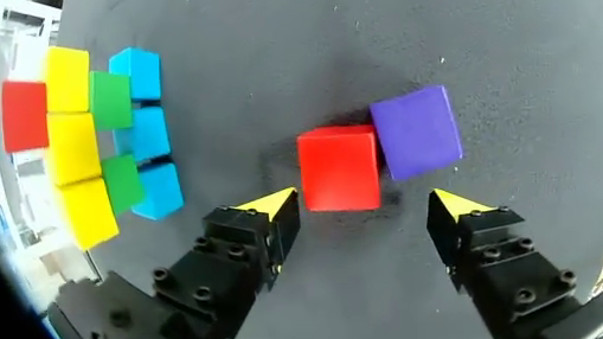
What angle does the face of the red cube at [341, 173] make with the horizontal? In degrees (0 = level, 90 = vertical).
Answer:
2°
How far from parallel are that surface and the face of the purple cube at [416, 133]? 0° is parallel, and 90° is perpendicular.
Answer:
5°
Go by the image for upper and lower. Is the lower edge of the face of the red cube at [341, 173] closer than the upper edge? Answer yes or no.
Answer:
No
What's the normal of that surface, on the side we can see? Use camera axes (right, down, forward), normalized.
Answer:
[-0.27, 0.30, -0.92]
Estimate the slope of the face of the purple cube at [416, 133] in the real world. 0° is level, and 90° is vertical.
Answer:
3°
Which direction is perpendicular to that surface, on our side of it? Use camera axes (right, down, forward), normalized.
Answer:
[-0.32, 0.24, -0.91]
